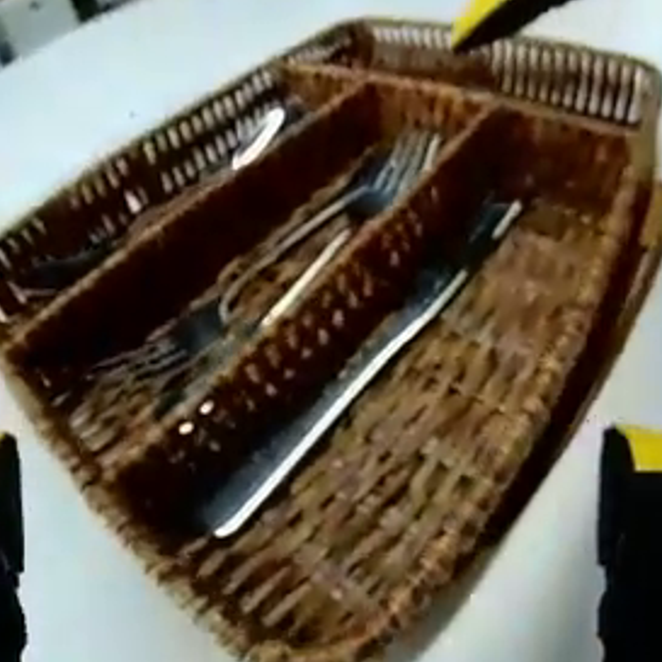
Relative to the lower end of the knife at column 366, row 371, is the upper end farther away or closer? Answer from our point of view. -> farther away
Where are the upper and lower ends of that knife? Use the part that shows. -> column 514, row 200 and column 202, row 527
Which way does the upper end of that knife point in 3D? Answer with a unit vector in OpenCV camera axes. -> (0.66, -0.64, 0.40)
